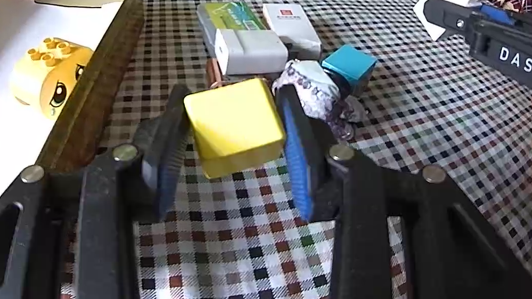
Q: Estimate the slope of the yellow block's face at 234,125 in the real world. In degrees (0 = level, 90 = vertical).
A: 25°
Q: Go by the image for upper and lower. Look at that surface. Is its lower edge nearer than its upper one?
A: Yes
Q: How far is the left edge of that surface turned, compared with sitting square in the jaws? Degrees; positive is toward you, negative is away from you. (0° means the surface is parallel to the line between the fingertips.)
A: -3
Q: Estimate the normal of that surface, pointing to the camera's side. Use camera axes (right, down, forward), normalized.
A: (0.06, -0.23, -0.97)
